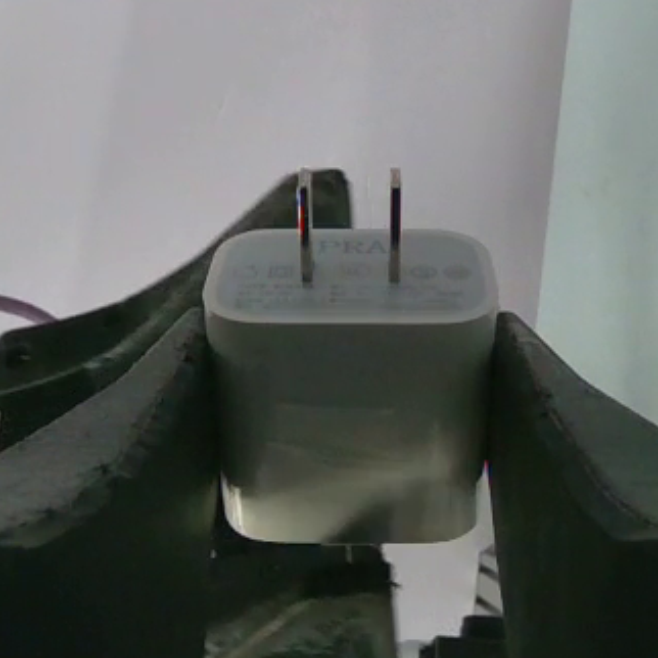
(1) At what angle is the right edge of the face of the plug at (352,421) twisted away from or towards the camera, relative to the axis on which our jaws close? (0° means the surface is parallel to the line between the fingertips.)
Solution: towards by 1°
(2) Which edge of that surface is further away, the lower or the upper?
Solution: lower
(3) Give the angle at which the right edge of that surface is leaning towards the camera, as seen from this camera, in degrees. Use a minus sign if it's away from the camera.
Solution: 2
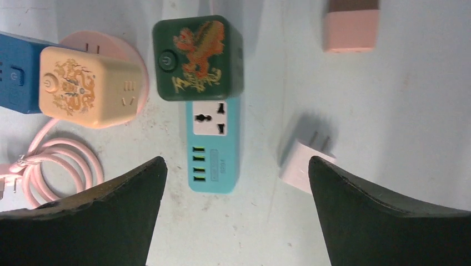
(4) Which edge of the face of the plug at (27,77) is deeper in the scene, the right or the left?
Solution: left
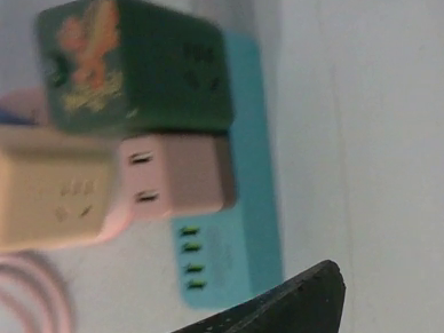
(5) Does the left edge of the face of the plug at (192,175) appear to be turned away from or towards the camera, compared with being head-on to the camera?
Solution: towards
